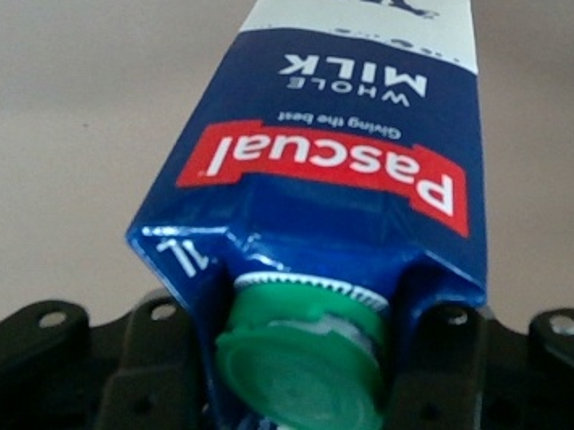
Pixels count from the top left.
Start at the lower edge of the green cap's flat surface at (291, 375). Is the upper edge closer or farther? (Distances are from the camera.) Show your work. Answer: Normal (right, down, forward): (-0.32, 0.63, -0.70)
Result: closer
